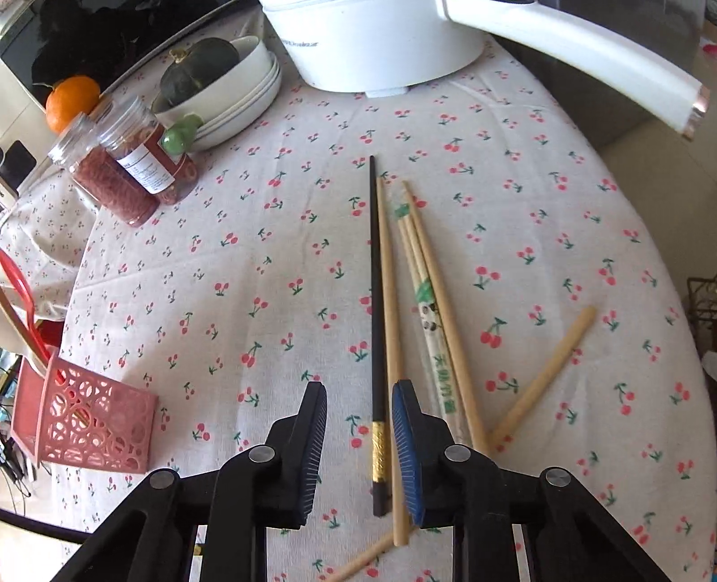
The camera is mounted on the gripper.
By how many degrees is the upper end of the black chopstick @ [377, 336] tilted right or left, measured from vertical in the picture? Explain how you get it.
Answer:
Ends: upper [371, 155]; lower [380, 516]
Result: Left by 1°.
